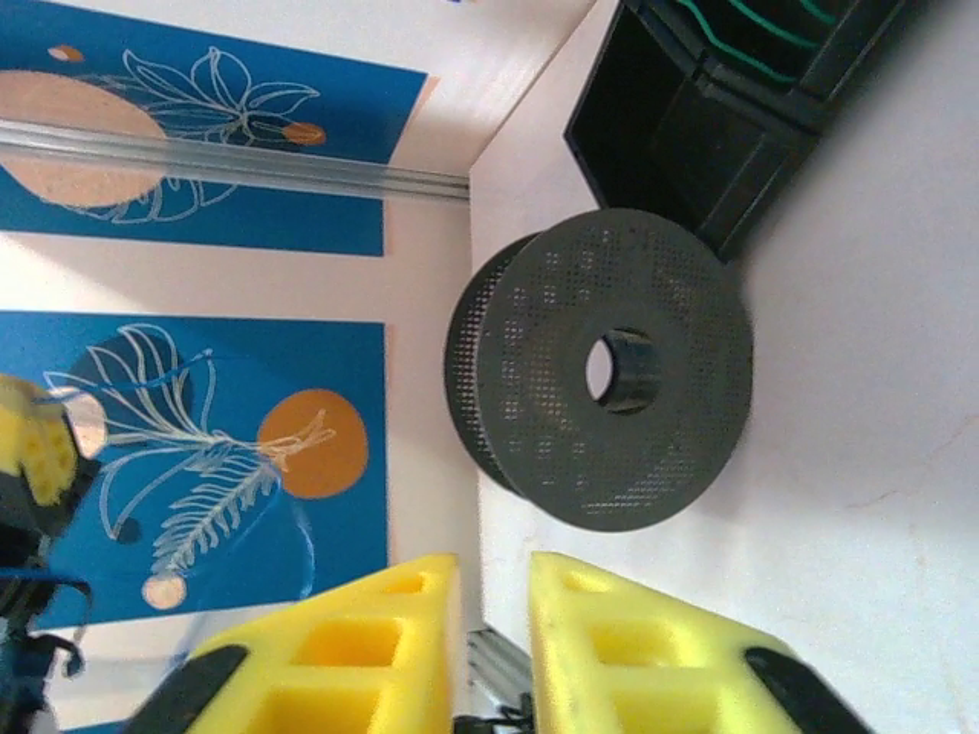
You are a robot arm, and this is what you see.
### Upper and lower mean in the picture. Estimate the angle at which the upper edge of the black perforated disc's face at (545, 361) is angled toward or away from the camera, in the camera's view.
toward by 3 deg

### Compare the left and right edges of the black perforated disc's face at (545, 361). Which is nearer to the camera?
left

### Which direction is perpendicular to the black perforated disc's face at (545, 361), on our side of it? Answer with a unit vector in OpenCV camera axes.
[0.36, 0.05, -0.93]

